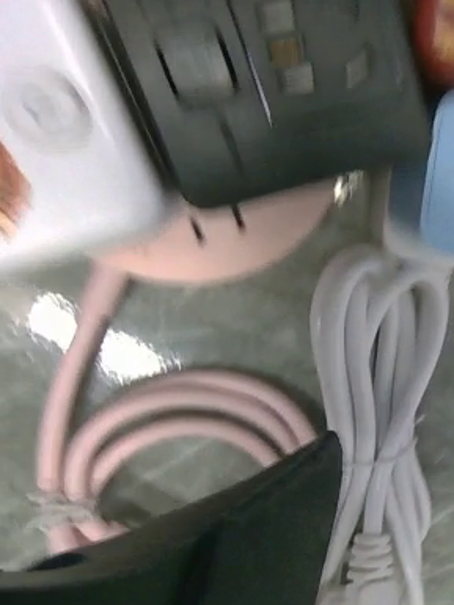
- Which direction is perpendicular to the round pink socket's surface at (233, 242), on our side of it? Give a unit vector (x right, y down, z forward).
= x=-0.10, y=0.18, z=-0.98
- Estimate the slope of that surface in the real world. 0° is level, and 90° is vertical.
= 2 degrees
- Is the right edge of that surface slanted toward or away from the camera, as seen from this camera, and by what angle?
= toward by 5 degrees
